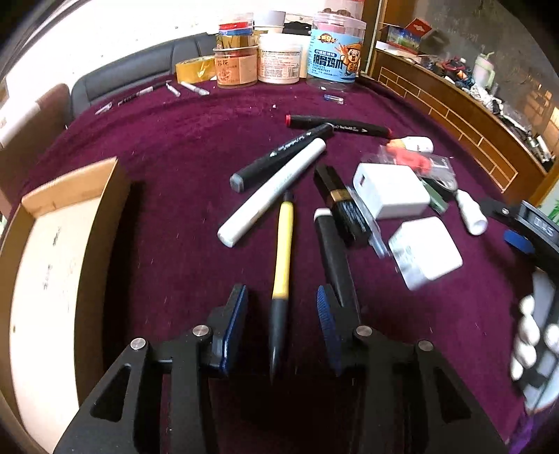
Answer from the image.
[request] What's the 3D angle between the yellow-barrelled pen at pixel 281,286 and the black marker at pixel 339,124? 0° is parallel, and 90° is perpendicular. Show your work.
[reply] Ends: lower 273,380; upper 288,191
Axis, upper to lower (right, down, forward): (-0.08, 0.84, -0.54)
Other ends: right 391,134; left 285,119
Other axis, left to right: (1.00, -0.01, 0.09)
Result: 82 degrees.
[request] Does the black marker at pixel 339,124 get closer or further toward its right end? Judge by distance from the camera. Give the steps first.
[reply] Ends: right 391,134; left 285,119
Axis, left to right (right, down, forward): (1.00, -0.01, 0.09)
Result: Further.
